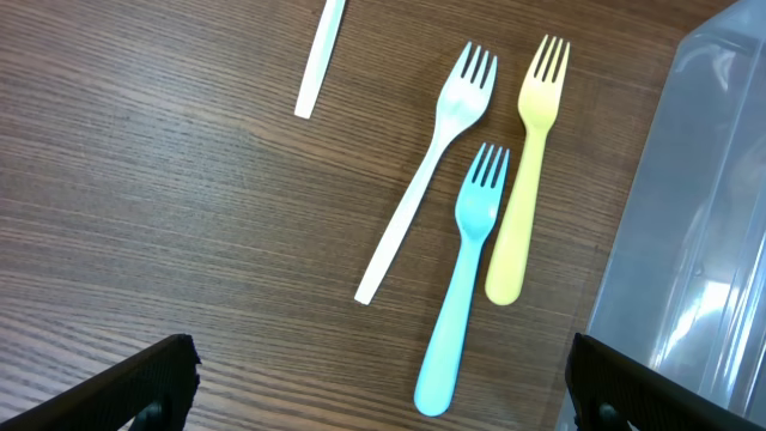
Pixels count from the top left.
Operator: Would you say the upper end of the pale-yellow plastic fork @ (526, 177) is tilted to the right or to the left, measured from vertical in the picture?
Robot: to the right
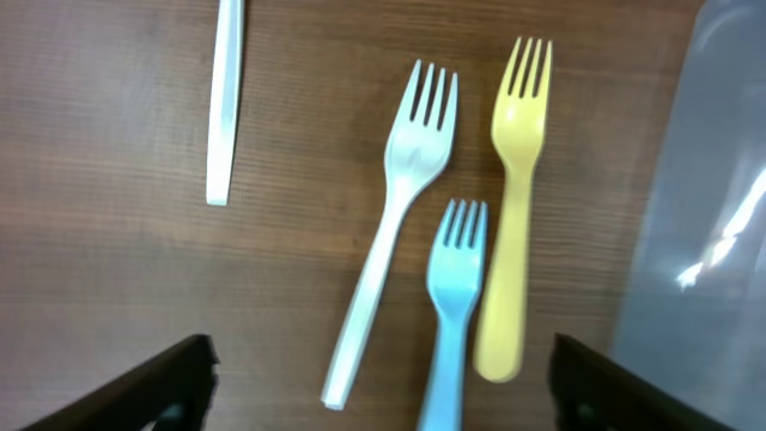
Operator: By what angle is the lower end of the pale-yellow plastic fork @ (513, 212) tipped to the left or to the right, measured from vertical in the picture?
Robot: to the left by 5 deg
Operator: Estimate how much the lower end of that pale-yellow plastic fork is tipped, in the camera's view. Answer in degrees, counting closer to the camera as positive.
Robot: -4
